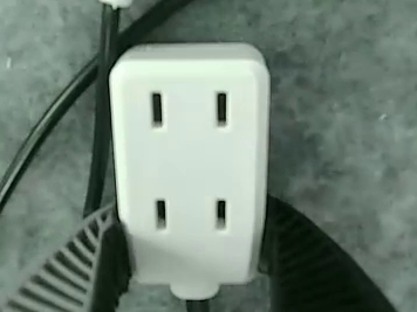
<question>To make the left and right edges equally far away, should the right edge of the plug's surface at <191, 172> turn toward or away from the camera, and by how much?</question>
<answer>turn it 6 degrees away from the camera</answer>
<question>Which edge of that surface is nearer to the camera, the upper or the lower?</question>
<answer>upper</answer>
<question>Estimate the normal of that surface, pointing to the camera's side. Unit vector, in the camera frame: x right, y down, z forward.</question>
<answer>x=-0.06, y=0.45, z=-0.89</answer>
